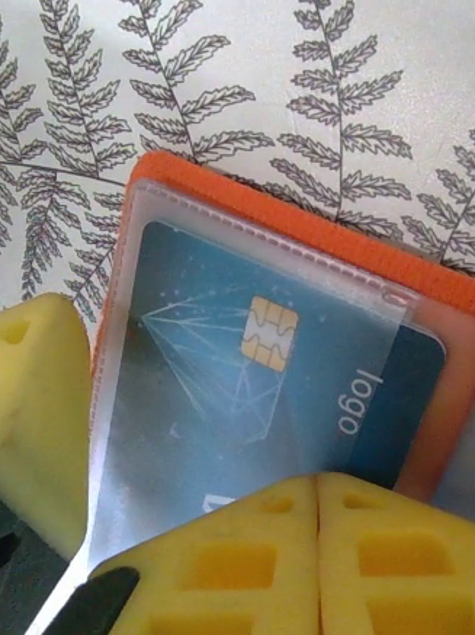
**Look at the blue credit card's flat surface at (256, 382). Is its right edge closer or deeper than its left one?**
Closer.

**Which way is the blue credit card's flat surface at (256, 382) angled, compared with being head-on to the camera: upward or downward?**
Downward.

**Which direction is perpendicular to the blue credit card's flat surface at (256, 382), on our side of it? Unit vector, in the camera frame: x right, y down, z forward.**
(-0.50, 0.25, -0.83)

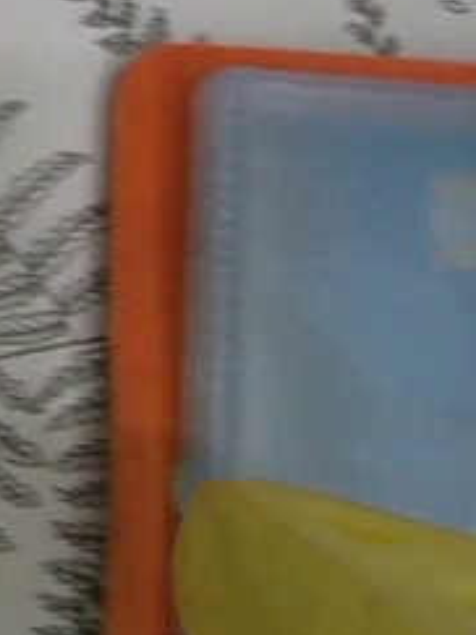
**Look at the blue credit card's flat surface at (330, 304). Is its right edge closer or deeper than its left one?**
Deeper.

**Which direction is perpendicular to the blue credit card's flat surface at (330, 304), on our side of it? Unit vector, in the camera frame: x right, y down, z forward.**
(0.51, 0.04, -0.86)

